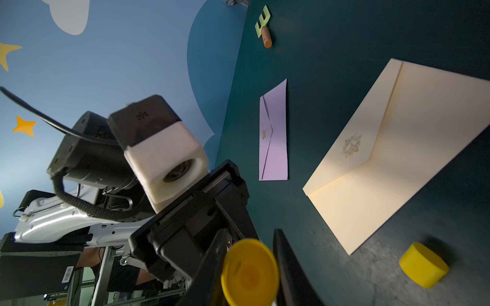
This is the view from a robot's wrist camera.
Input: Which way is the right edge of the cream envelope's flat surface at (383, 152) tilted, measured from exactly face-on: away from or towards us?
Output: towards
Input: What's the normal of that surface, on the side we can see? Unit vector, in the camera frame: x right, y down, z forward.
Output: (-0.87, -0.13, -0.47)
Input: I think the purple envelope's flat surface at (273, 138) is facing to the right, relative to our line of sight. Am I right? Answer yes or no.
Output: no
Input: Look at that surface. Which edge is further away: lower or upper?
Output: upper
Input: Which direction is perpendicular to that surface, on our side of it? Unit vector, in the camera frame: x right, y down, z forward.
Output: (-0.88, -0.13, -0.46)
